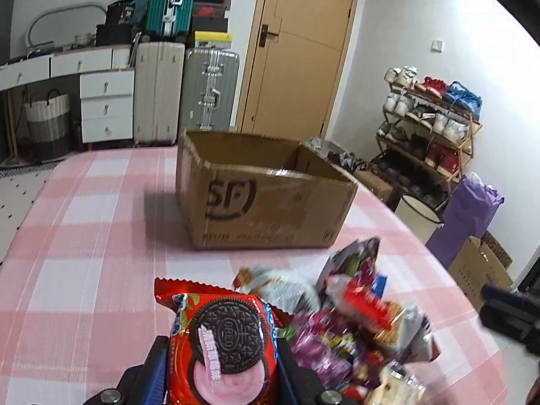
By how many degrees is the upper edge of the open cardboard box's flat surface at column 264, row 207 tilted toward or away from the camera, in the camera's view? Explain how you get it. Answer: Normal (right, down, forward): [0.33, 0.48, -0.81]
Result: Toward by 31°.
